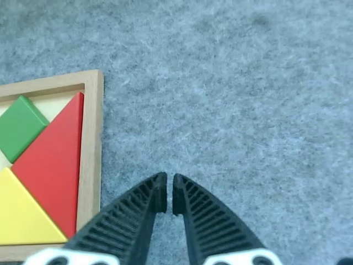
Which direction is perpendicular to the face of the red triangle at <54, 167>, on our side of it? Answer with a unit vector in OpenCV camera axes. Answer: [-0.21, -0.24, -0.95]
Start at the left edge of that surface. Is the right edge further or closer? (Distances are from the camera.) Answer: Closer.
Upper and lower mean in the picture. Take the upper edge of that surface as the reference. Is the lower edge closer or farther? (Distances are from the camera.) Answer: Closer.
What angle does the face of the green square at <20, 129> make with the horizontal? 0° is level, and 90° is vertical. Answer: 1 deg.
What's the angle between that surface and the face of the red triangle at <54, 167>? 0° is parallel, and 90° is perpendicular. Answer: 0 deg.
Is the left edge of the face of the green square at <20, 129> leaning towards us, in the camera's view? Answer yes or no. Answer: No.
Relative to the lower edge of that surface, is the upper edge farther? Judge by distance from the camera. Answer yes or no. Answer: Yes.
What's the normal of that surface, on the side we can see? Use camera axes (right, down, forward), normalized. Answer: [-0.21, -0.25, -0.94]
